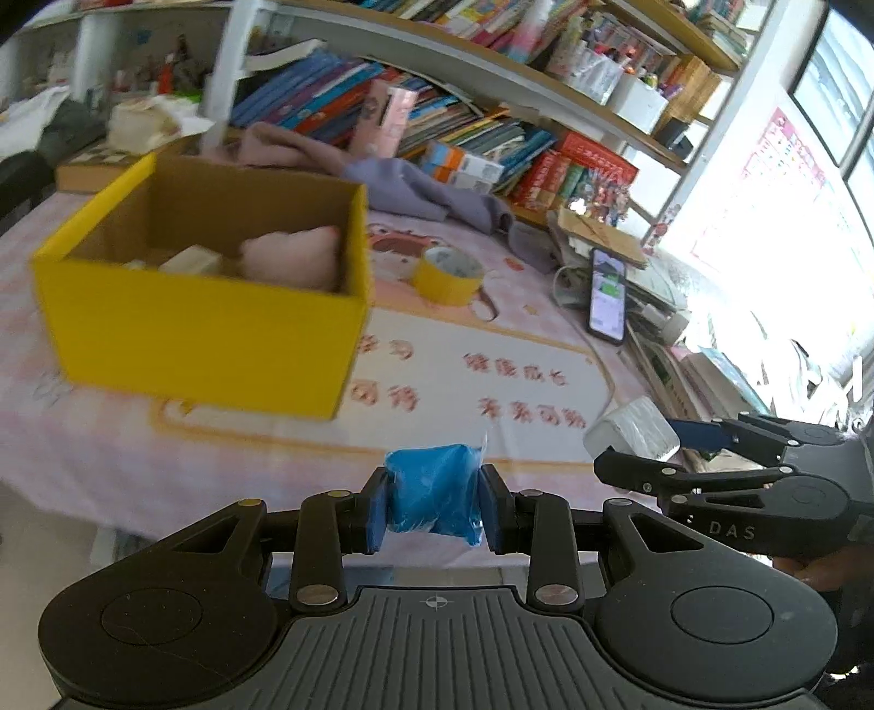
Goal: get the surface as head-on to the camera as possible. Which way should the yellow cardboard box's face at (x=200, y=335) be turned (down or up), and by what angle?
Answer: turn it up by 43 deg
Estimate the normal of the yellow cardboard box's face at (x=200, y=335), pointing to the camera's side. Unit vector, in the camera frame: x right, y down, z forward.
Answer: x=0.18, y=0.70, z=-0.69
